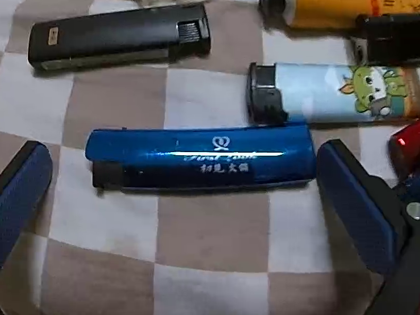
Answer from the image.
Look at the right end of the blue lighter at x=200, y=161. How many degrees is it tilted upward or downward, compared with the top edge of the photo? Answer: Up by 1 degree
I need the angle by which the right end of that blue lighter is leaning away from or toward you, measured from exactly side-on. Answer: Away by 1 degree
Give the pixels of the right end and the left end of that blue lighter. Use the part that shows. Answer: x=314, y=155 and x=85, y=158
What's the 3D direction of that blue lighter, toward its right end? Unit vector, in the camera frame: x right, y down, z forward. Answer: (1.00, -0.02, 0.04)
